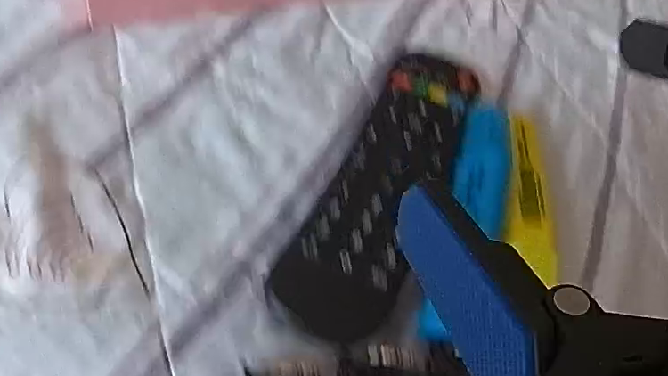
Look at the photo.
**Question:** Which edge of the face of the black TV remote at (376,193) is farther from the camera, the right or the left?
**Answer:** the right edge

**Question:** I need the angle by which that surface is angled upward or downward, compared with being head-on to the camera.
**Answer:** upward by 34°

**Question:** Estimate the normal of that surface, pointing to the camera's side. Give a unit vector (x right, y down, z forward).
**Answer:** x=0.20, y=-0.55, z=-0.81

